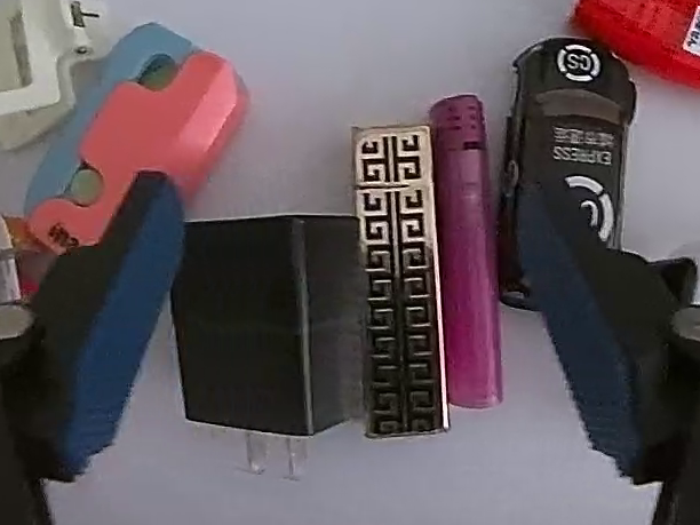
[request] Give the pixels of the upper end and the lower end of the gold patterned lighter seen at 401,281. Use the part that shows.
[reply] 393,126 and 407,436
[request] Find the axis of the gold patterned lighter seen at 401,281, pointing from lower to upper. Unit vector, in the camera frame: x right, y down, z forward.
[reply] x=-0.04, y=-1.00, z=0.04
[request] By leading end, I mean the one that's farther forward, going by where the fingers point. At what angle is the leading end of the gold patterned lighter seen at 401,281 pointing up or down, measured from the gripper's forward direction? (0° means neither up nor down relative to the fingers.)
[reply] 52° up
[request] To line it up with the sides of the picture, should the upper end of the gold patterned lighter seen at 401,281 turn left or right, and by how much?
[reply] turn it 3° right
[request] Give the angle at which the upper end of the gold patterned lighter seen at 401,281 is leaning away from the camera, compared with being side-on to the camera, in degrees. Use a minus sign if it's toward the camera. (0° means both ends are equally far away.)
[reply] 0
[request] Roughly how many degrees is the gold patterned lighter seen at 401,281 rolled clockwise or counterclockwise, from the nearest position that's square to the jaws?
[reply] 3° counterclockwise
